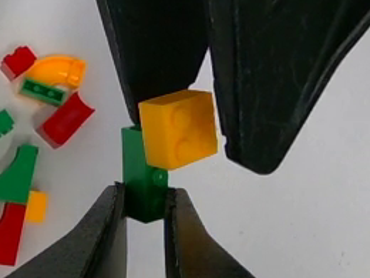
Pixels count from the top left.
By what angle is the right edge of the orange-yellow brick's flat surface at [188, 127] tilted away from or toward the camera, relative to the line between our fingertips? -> 35 degrees away
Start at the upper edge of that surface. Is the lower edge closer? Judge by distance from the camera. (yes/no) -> no
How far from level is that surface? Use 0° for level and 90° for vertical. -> 19 degrees
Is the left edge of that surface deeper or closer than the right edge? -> closer
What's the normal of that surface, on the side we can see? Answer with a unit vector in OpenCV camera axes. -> (0.59, 0.13, -0.79)
